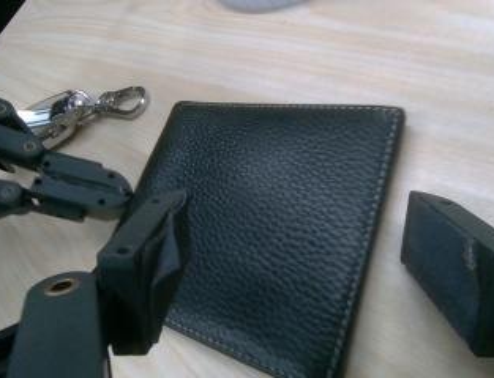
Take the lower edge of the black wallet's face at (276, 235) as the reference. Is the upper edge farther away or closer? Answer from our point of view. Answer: farther away
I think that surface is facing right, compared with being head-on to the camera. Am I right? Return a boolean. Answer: false
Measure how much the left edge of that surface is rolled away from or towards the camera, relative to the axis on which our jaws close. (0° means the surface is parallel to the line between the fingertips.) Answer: 25 degrees away
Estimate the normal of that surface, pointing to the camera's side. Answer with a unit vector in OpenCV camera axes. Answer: x=-0.46, y=-0.39, z=-0.80
